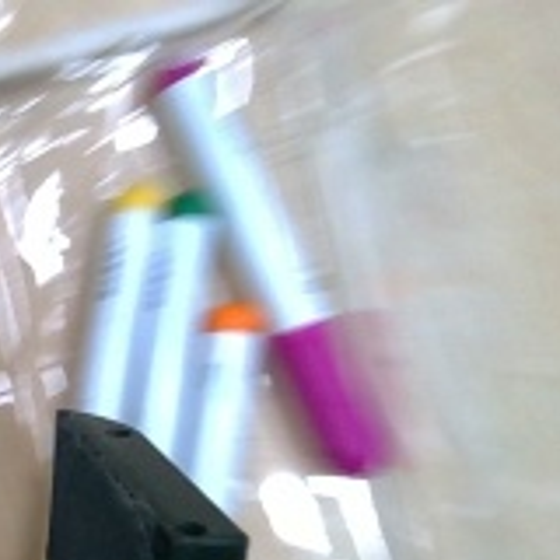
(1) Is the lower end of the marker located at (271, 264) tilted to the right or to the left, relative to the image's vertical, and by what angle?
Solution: 26° to the right
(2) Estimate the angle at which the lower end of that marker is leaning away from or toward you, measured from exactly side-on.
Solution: 7° toward me
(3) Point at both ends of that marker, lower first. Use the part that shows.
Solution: (371, 470) and (172, 64)
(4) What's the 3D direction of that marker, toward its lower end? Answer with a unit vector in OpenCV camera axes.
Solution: [0.42, 0.90, -0.09]
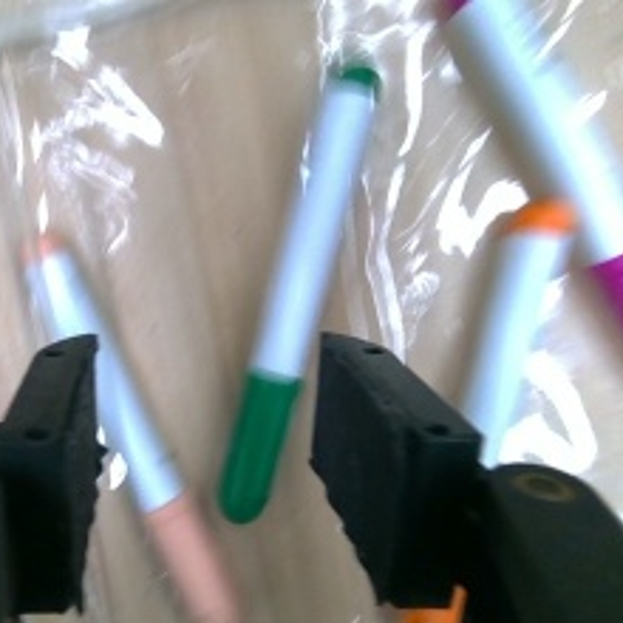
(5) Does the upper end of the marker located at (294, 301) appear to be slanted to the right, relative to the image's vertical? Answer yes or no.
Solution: yes
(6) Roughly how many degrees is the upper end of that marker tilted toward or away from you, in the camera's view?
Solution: 1° away from me
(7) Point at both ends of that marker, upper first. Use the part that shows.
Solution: (360, 63) and (233, 521)
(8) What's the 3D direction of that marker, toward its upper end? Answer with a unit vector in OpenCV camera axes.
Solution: [0.26, -0.97, 0.00]
